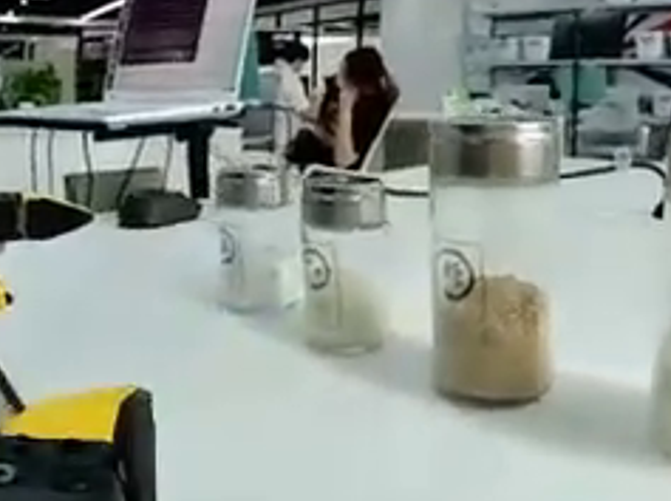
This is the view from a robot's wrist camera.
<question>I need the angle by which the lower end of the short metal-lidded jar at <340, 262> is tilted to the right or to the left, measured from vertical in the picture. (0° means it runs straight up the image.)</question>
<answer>2 degrees right</answer>
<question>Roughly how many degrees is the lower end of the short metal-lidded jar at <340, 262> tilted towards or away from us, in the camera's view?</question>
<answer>13 degrees away</answer>
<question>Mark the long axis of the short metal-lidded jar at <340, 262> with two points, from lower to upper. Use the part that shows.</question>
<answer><344, 353> and <339, 170></answer>
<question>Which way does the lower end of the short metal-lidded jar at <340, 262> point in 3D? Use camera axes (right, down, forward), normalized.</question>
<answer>x=0.02, y=0.98, z=0.21</answer>
